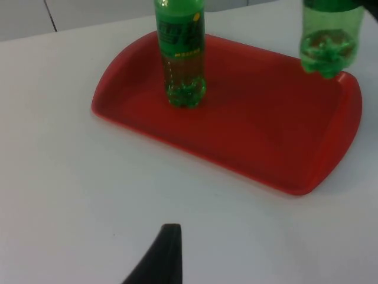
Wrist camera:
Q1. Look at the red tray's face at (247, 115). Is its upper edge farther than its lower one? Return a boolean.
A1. true

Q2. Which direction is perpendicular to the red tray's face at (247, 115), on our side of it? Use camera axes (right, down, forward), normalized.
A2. (-0.04, -0.65, -0.76)

